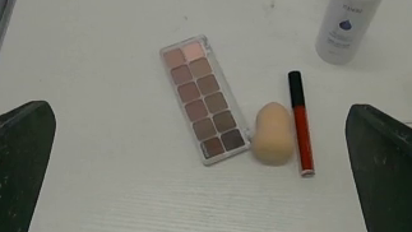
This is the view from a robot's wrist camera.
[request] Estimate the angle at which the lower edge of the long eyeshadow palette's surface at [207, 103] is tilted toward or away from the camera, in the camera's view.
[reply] 22 degrees toward
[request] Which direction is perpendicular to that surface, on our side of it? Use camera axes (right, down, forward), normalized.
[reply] [-0.04, -0.36, -0.93]
